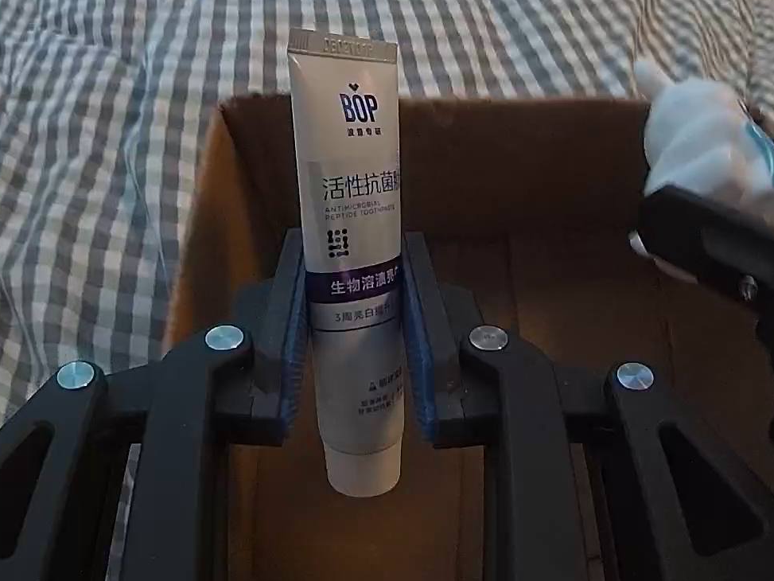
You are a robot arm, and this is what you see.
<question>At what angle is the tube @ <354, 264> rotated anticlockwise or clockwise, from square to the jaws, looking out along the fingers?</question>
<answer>4° anticlockwise</answer>
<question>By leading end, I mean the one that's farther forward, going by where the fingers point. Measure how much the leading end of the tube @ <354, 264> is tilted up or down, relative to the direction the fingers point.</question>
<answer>75° up</answer>
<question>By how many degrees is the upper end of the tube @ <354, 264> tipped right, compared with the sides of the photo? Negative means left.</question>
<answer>-3</answer>
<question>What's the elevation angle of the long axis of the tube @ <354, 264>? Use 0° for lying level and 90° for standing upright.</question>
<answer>40°</answer>
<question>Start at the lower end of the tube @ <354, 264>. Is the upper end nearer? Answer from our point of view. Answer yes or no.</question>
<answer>Yes</answer>
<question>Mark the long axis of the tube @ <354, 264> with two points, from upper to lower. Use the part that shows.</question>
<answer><341, 27> and <367, 497></answer>
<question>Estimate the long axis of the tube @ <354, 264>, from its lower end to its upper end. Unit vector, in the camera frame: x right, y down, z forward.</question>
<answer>x=-0.04, y=-0.94, z=-0.35</answer>
